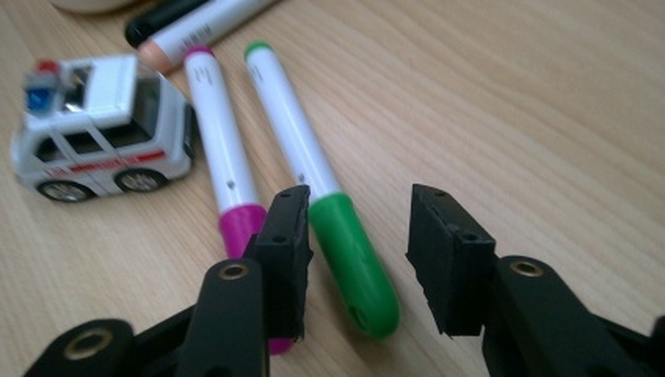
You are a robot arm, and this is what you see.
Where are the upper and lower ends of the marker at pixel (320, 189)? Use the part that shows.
(254, 42) and (385, 335)
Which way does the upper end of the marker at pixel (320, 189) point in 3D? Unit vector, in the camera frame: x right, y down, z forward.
[-0.39, -0.83, 0.41]
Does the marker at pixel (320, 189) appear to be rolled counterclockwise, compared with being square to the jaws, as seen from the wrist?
Yep.
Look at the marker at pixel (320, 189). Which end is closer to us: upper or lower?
The lower end.
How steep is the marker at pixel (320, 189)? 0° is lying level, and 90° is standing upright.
1°.
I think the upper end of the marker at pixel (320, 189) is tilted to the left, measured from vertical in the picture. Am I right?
Yep.
